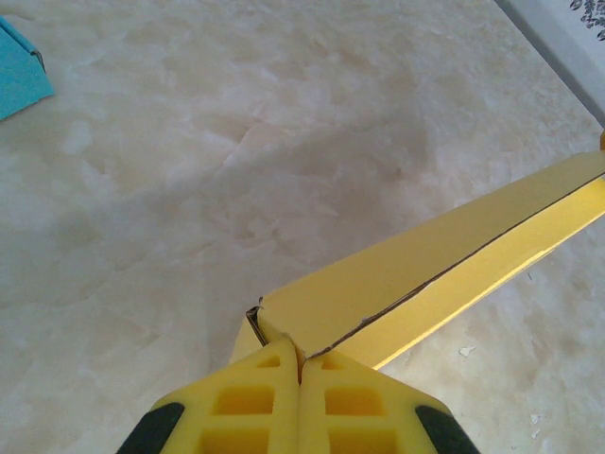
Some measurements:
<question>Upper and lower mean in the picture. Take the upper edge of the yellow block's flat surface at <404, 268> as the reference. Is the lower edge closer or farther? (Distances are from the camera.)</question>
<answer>closer</answer>
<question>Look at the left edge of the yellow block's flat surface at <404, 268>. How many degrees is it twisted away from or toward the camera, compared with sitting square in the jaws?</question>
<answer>away from the camera by 4°</answer>
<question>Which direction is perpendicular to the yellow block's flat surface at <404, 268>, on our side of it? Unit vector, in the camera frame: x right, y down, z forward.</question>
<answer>x=-0.06, y=-0.90, z=-0.43</answer>
